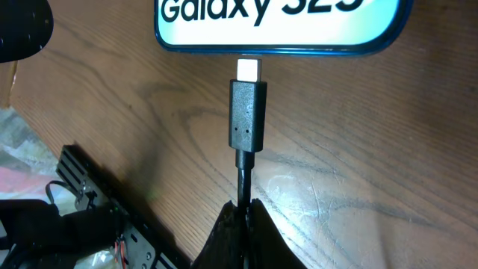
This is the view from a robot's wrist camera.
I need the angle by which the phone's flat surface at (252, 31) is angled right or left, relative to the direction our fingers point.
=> left by 26 degrees
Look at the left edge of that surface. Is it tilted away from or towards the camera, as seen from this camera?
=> away
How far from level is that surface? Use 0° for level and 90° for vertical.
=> 12 degrees
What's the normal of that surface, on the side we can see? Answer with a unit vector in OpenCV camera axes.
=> [-0.42, 0.17, -0.89]
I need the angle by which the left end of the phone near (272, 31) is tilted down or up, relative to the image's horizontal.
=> 0 degrees
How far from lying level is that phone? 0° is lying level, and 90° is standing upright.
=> 6 degrees
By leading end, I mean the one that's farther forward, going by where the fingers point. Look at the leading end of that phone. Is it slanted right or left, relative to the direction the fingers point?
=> left
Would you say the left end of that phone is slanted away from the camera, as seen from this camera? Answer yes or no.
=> yes
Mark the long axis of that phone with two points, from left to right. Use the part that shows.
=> (155, 31) and (405, 32)
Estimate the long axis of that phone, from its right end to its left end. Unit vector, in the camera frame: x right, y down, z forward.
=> [-0.90, -0.17, 0.39]
